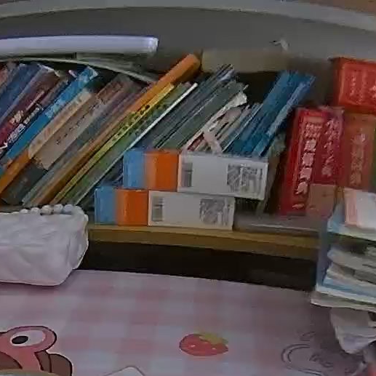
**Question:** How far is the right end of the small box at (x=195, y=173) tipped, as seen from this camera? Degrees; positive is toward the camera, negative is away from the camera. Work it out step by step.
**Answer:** Ends: right (x=268, y=180); left (x=123, y=170)
Axis, left to right (right, down, forward): [0.99, 0.07, -0.09]
Result: 5

